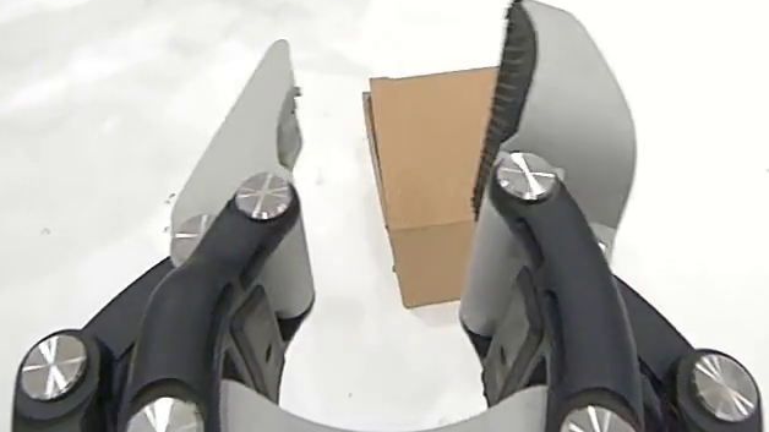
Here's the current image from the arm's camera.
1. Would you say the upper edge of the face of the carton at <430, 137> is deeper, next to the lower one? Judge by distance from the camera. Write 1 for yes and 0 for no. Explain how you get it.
Normal (right, down, forward): (-0.06, -0.40, -0.92)
Result: 1
